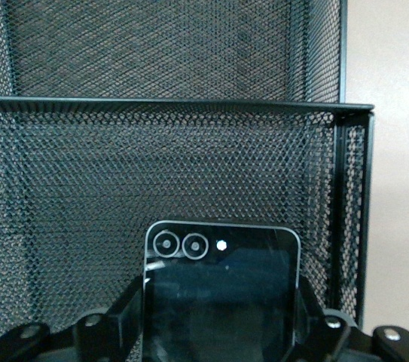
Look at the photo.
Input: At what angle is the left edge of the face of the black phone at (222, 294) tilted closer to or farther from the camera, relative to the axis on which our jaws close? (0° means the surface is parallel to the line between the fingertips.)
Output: 3° closer
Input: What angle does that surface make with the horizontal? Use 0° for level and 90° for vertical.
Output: 6°
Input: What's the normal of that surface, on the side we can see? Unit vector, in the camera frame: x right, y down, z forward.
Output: (-0.08, 0.01, -1.00)
